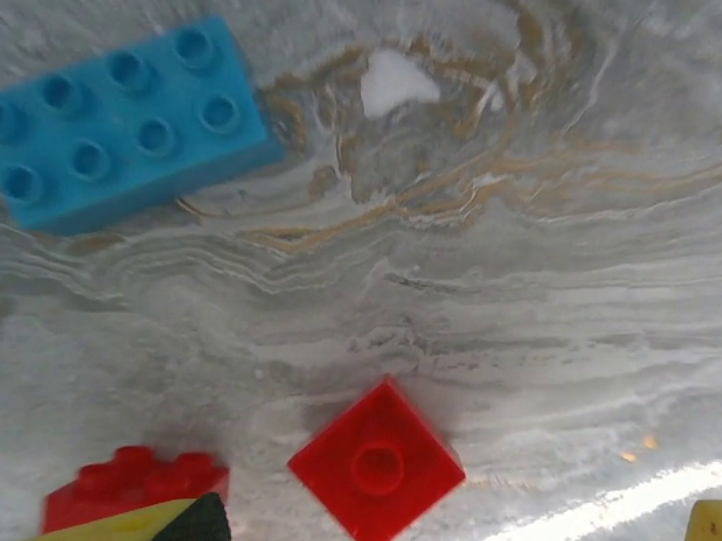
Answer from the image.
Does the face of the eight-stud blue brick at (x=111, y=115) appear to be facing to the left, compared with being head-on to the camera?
Yes
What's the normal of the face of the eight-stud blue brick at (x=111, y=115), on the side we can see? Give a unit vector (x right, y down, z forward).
x=-0.08, y=-0.04, z=-1.00
